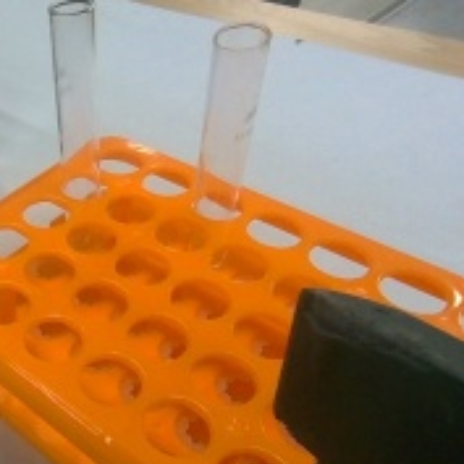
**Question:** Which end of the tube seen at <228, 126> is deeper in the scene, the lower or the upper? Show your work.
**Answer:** Ends: upper <247, 24>; lower <211, 218>
Axis, lower to upper (right, down, forward): [0.12, -0.64, -0.76]
Result: the lower end

